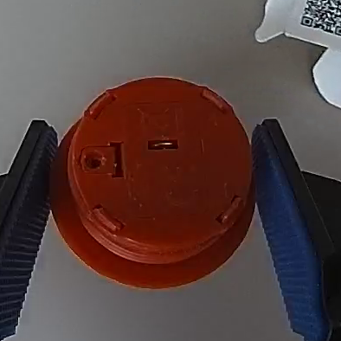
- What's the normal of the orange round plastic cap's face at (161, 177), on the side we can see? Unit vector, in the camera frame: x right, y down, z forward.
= (0.14, -0.28, -0.95)
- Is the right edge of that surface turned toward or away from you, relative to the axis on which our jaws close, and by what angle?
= Away by 6°
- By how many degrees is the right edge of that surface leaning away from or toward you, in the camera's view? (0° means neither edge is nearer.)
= Away by 7°
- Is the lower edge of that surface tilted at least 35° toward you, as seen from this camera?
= No
